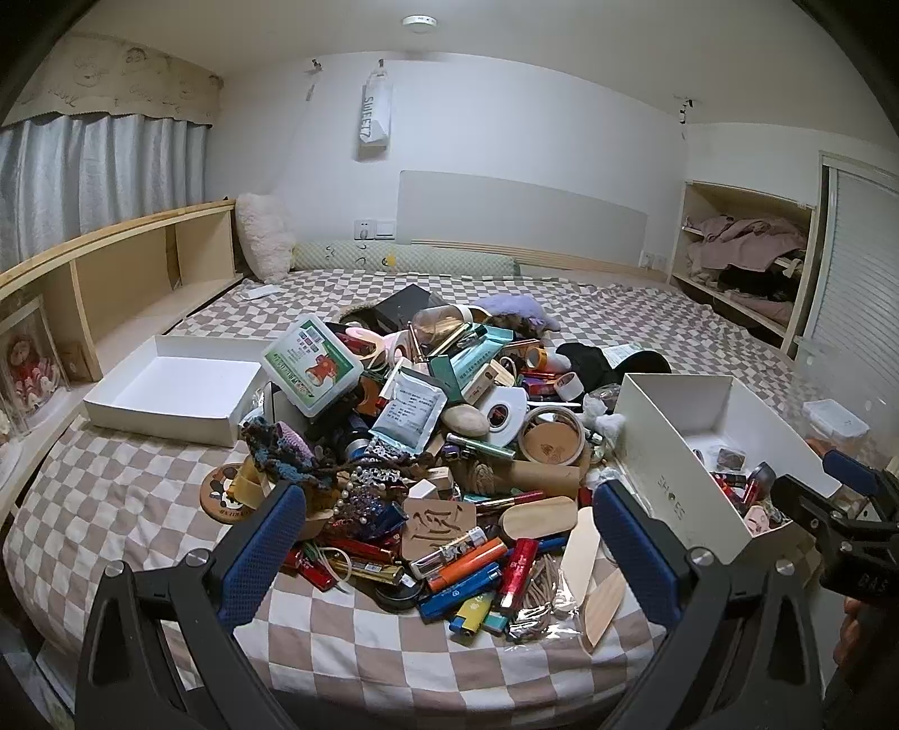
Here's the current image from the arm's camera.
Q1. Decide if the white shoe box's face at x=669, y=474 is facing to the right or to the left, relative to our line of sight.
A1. left

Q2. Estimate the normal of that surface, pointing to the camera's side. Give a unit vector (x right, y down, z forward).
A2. (-1.00, 0.01, -0.05)

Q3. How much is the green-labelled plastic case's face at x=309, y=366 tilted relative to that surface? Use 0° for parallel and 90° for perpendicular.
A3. 75°

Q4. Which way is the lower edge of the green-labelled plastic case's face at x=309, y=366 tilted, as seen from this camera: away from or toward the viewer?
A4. toward

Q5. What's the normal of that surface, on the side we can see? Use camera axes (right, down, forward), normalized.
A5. (0.29, -0.35, -0.89)

